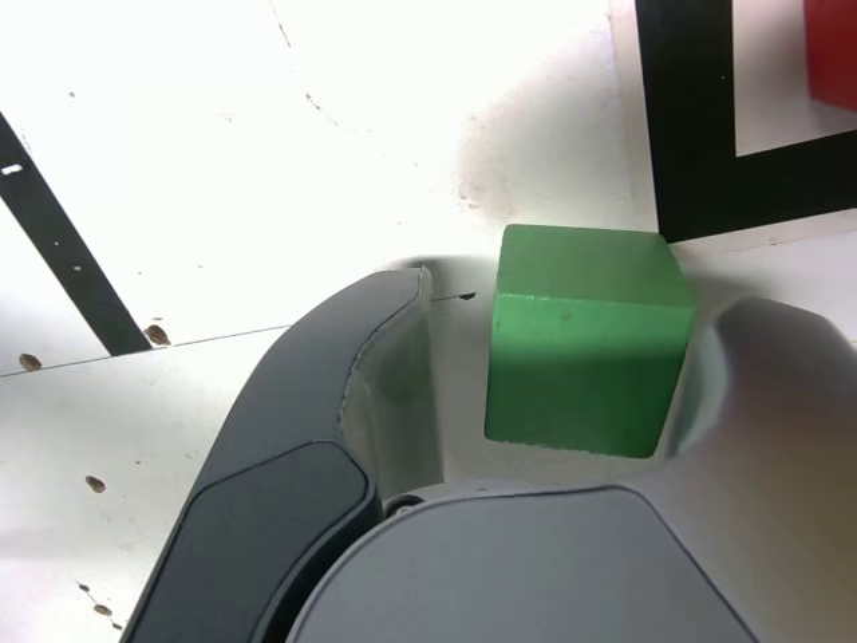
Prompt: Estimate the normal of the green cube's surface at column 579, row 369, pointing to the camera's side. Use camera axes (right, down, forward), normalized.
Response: [-0.20, 0.45, -0.87]

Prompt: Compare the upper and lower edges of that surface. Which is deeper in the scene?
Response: Lower

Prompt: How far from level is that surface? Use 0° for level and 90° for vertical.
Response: 3 degrees

